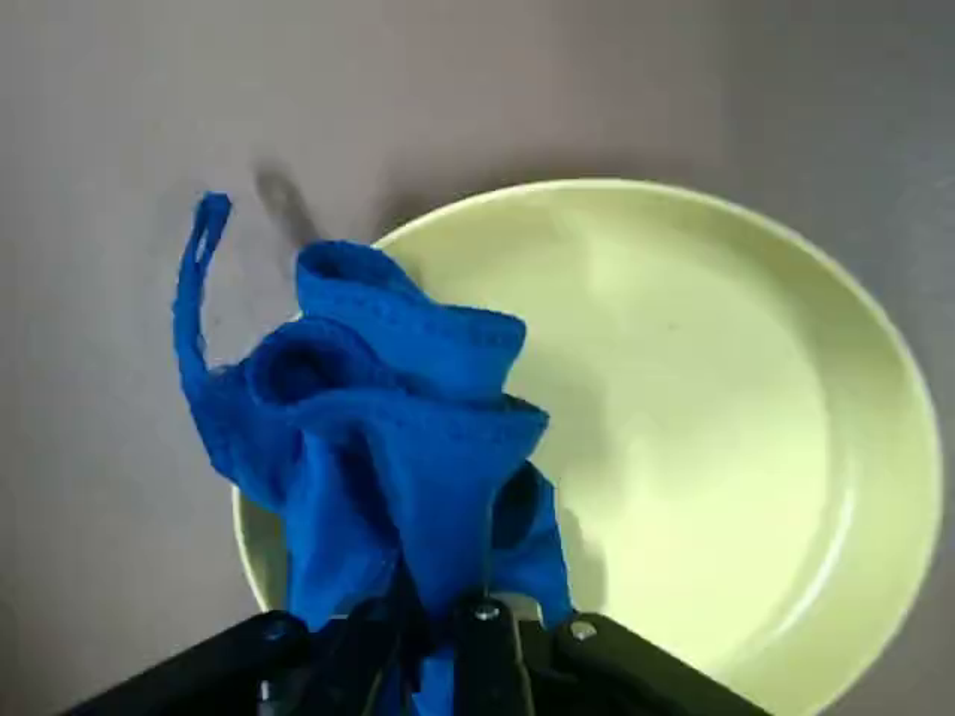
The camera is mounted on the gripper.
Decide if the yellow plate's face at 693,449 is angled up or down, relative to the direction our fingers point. Down.
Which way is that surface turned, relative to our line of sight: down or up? Down.
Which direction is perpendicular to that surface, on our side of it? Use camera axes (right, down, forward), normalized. [-0.05, 0.28, -0.96]
